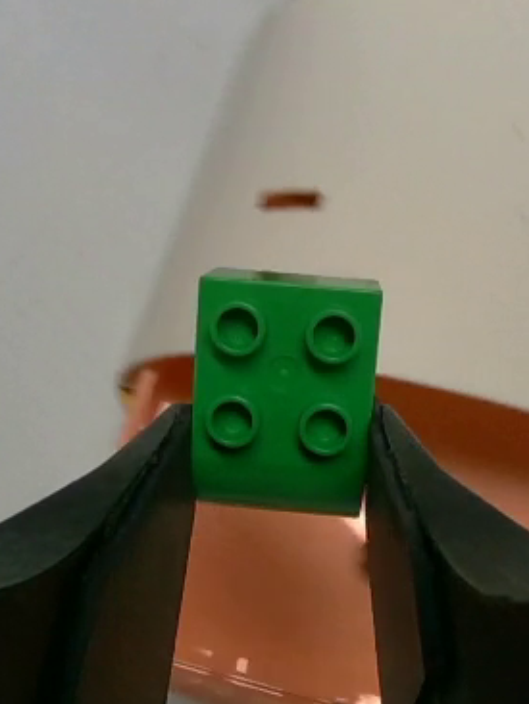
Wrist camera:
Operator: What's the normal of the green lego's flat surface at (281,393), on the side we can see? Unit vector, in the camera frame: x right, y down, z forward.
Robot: (-0.10, 0.06, -0.99)
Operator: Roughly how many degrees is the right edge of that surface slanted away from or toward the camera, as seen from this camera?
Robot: toward by 4 degrees
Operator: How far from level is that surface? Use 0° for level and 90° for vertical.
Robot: 23 degrees
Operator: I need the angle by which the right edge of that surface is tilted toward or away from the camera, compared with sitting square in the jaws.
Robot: toward by 2 degrees
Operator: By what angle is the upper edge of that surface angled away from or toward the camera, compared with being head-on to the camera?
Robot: toward by 6 degrees
